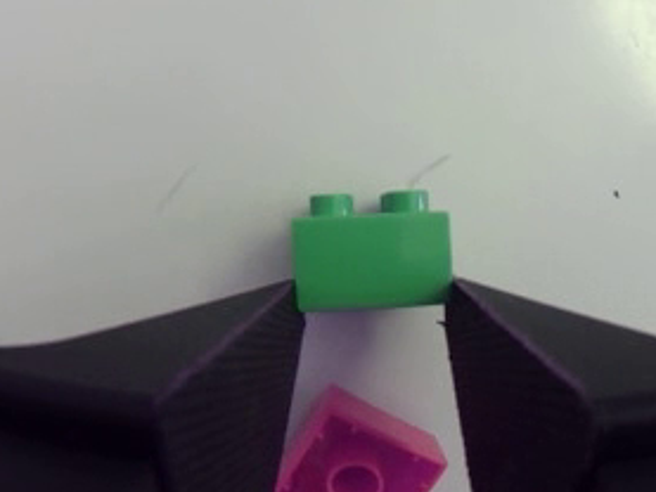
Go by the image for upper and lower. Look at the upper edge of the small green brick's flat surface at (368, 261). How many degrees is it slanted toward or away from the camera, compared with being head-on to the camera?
7 degrees toward the camera

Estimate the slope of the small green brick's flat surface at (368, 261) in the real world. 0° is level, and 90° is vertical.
4 degrees

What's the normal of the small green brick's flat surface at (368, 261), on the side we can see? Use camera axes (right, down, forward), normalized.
[-0.04, 0.10, -0.99]

